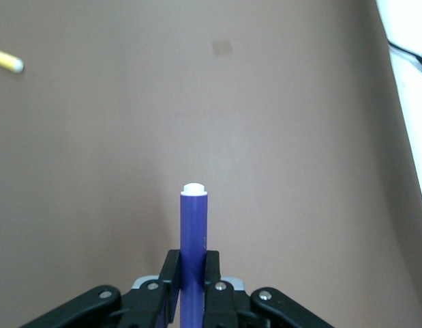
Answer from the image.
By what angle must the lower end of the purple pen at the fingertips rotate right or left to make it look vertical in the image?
turn it 1° right
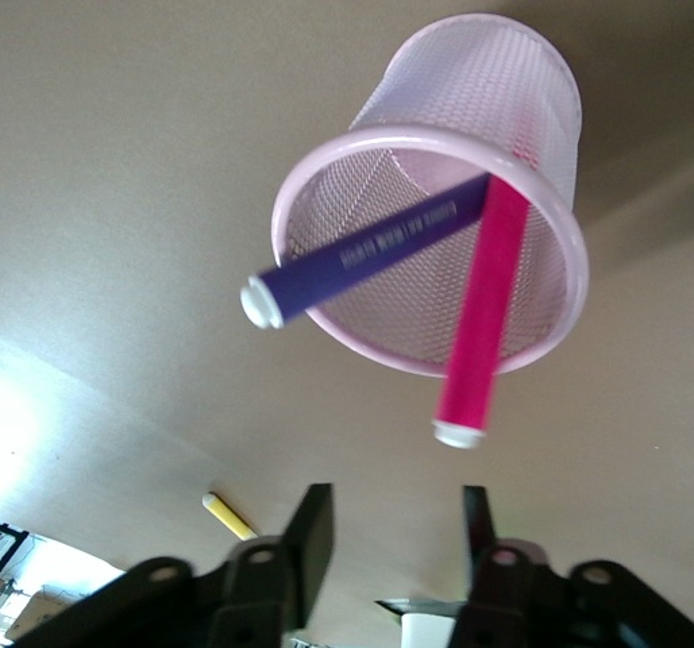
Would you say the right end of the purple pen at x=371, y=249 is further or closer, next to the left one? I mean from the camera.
further
